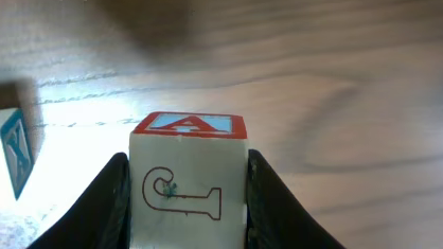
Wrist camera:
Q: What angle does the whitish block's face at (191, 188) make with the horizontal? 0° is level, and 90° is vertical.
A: 16 degrees
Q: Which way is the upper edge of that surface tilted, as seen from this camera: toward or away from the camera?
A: Toward
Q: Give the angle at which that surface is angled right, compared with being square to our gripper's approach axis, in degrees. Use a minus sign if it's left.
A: -3
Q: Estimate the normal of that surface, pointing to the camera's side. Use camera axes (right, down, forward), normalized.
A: [0.06, 0.17, -0.98]
